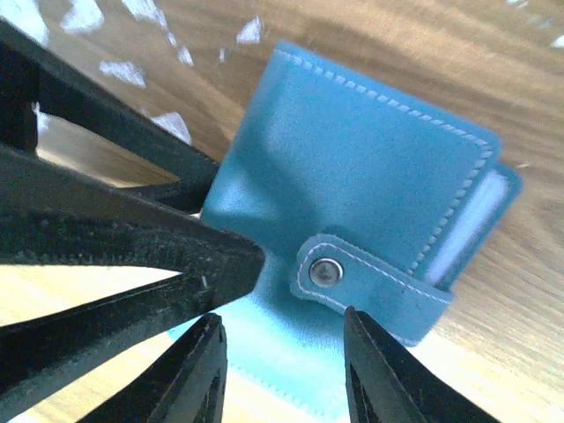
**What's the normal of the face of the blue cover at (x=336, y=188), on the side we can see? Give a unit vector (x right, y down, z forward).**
(-0.22, 0.22, -0.95)

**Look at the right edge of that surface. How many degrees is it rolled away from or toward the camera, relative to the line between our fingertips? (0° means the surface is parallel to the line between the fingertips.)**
Toward by 12 deg.

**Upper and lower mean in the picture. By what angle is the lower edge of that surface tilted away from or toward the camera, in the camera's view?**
Away by 9 deg.

